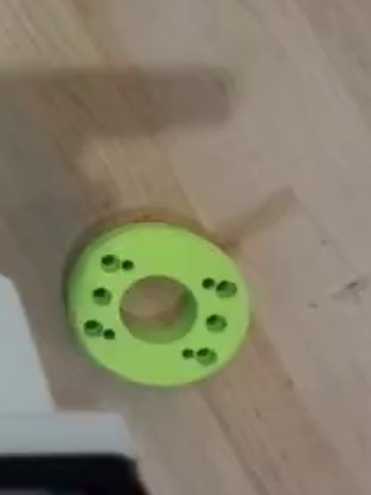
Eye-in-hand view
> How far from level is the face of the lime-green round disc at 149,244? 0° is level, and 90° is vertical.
1 degree
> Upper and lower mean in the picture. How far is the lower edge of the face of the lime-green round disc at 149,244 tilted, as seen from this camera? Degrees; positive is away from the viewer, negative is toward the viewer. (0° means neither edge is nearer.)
14
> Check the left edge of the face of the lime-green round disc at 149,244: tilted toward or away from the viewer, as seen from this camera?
toward the viewer
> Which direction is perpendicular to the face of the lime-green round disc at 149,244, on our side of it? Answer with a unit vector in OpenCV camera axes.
[0.24, 0.23, -0.94]
